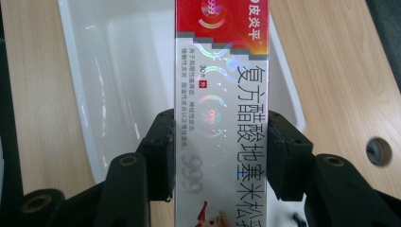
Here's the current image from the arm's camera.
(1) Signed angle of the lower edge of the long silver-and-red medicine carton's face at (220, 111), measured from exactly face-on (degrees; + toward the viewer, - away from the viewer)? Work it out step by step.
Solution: Normal (right, down, forward): (0.00, 0.00, -1.00)
Result: 1
